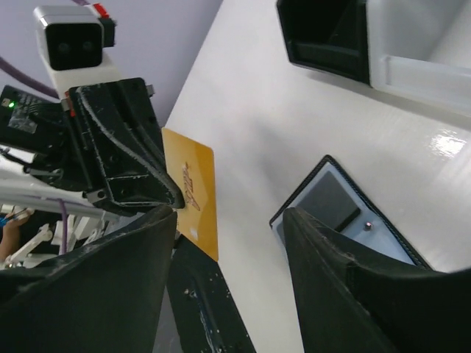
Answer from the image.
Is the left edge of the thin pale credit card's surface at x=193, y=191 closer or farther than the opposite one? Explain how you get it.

Normal (right, down, forward): [-0.72, 0.32, -0.62]
Result: Farther.

